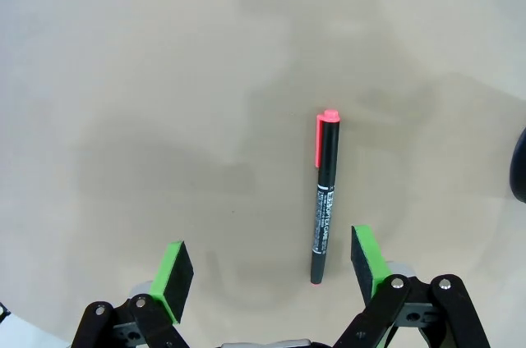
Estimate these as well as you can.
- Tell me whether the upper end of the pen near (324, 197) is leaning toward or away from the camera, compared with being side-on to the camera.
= toward
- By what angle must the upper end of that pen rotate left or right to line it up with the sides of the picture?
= turn it 4 degrees left
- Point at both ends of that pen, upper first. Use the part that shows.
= (329, 110) and (316, 284)
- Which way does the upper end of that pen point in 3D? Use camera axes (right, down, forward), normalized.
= x=-0.03, y=-0.91, z=-0.42
